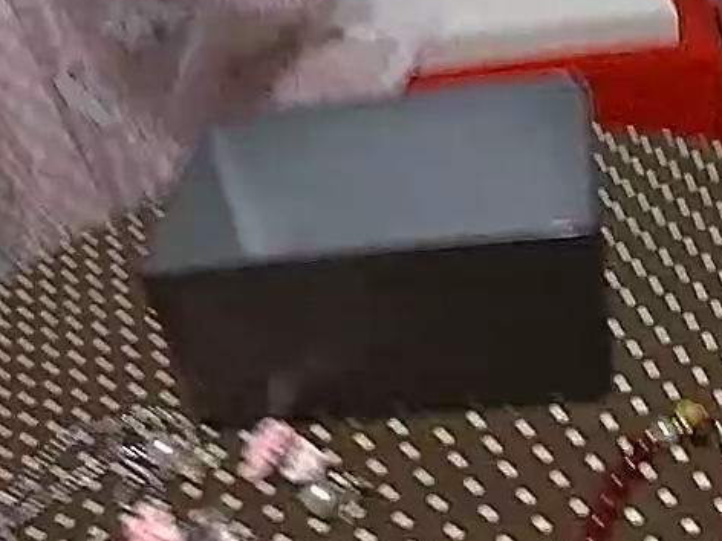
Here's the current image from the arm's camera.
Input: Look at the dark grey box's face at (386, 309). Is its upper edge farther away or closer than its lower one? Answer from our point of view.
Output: closer
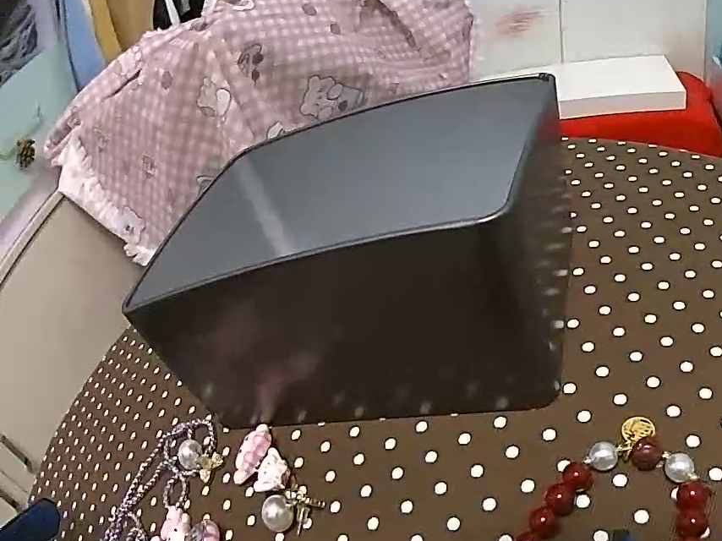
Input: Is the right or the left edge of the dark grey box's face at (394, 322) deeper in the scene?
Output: left
